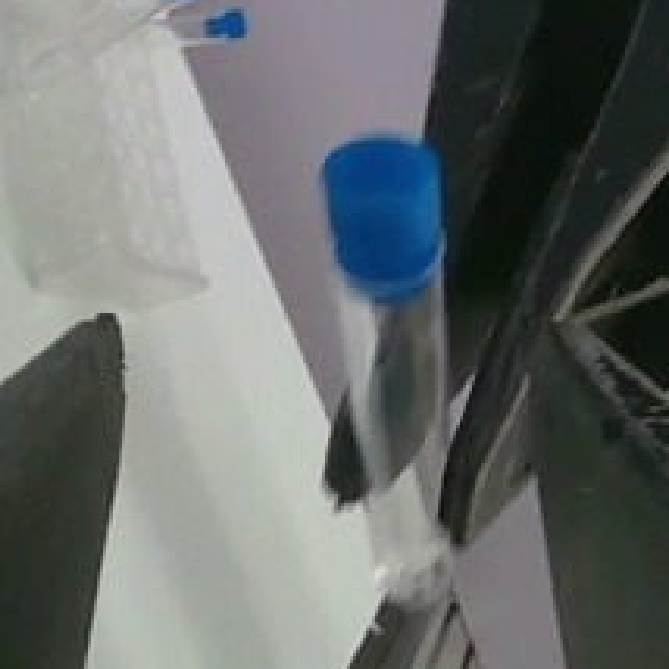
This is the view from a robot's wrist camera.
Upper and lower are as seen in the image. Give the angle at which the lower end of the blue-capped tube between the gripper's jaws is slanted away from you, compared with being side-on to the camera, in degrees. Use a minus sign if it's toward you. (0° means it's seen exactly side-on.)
51
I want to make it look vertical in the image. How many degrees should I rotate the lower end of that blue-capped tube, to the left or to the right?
turn it left by 4 degrees
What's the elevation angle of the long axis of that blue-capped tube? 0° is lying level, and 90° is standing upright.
22 degrees
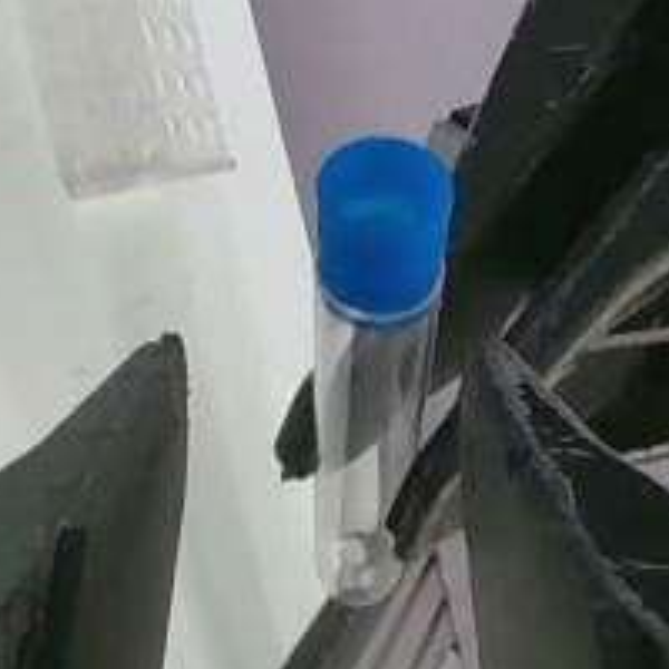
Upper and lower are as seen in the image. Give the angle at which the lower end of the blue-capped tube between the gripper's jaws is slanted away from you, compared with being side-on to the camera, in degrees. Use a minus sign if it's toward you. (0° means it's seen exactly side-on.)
57
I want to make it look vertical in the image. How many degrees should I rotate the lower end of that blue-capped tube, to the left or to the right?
turn it right by 7 degrees
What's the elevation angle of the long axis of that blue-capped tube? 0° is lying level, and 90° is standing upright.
24 degrees
